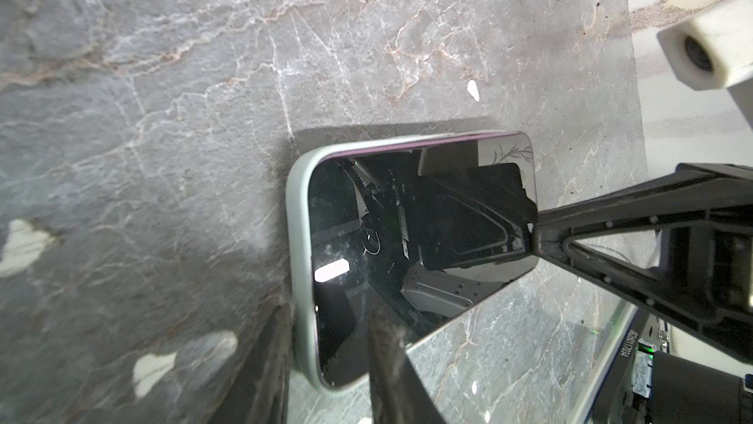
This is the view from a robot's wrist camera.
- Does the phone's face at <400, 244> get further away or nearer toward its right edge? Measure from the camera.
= Further away.
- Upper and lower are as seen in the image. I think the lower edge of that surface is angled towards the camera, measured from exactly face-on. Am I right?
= Nope.
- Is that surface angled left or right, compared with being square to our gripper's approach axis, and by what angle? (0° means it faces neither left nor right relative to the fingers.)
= 35 degrees right.
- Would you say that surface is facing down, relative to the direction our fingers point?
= Nope.
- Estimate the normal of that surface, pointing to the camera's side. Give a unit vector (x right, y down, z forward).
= (0.66, 0.12, -0.74)
